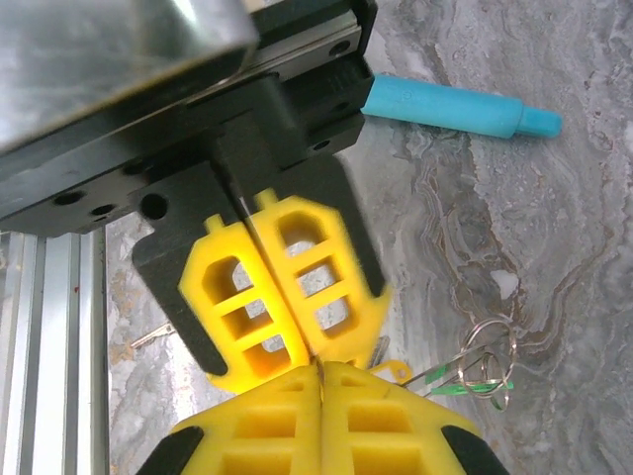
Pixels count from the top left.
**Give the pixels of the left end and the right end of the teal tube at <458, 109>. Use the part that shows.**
<365, 93> and <561, 128>

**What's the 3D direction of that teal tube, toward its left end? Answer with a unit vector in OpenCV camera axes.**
x=-0.96, y=-0.23, z=0.14

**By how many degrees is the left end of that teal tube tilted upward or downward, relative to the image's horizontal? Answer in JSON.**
{"direction": "up", "degrees": 10}

